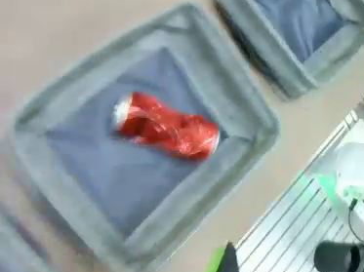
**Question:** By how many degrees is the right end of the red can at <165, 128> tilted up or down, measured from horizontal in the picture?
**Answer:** down by 20°

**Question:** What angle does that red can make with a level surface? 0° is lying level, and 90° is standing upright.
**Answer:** 1°

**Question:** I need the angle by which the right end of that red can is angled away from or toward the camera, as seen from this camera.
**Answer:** away from the camera by 17°

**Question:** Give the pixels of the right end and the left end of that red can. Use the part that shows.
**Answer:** <217, 146> and <114, 109>

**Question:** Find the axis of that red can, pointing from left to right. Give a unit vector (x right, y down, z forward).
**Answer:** (0.89, 0.31, 0.34)

